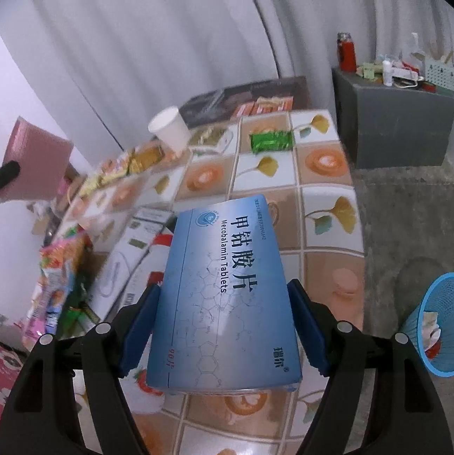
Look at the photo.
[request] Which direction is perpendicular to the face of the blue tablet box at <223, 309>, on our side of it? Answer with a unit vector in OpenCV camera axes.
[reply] [-0.21, -0.72, -0.66]
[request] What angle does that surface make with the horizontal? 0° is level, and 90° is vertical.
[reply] 12°
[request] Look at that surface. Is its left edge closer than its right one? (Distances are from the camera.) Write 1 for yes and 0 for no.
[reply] 0
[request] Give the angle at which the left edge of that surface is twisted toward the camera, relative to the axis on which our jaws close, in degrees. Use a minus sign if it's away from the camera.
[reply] -13
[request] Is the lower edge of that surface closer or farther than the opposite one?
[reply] closer
